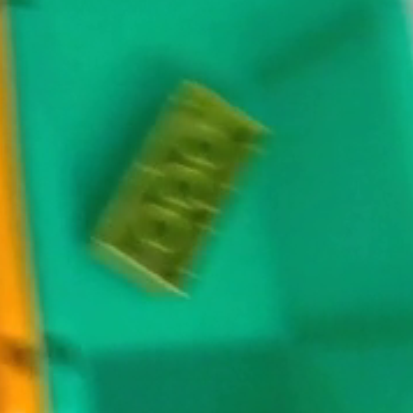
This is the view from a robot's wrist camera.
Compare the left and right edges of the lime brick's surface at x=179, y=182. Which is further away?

Right

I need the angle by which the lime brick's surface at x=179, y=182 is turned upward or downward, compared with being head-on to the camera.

10 deg up

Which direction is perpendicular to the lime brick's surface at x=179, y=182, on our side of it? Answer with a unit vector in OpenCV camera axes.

[0.39, -0.14, -0.91]

